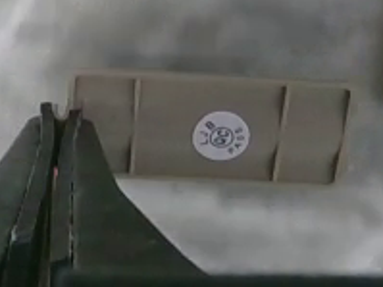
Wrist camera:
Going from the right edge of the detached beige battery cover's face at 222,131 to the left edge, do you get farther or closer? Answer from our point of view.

Closer

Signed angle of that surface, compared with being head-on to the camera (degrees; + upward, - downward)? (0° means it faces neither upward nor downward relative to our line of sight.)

-24

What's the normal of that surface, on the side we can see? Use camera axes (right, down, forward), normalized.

[0.13, 0.42, -0.90]

